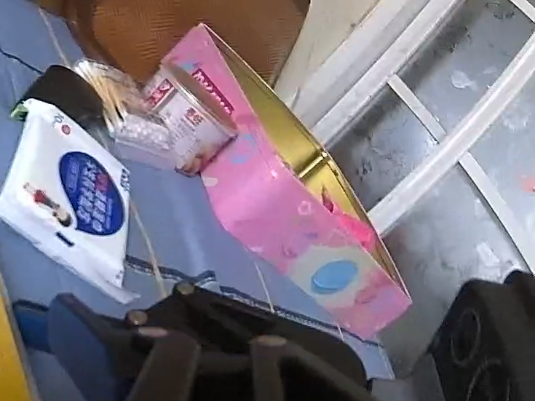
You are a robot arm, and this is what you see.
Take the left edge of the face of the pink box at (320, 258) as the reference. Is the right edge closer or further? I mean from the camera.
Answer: Further
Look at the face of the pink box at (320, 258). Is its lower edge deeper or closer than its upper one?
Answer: Deeper
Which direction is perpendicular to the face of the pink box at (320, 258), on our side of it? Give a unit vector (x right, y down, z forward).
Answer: (0.30, 0.61, -0.73)
